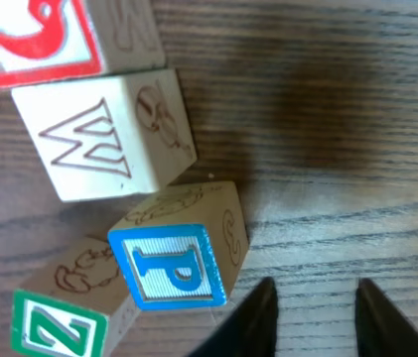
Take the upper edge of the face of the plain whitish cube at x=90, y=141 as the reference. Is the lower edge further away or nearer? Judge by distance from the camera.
Further away.

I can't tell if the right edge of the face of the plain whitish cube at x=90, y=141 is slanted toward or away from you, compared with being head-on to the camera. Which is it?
Toward me.

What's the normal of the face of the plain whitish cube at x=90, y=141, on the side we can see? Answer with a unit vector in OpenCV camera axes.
x=-0.32, y=0.38, z=-0.87

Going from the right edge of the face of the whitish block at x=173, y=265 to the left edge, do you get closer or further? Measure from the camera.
Further.

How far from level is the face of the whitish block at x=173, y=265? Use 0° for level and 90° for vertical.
0 degrees.

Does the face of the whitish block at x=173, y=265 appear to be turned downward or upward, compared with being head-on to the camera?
Downward.

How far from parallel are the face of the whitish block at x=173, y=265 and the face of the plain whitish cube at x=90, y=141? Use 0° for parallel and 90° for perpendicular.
1 degree.

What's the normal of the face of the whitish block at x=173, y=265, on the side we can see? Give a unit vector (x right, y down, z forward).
x=-0.33, y=0.38, z=-0.86

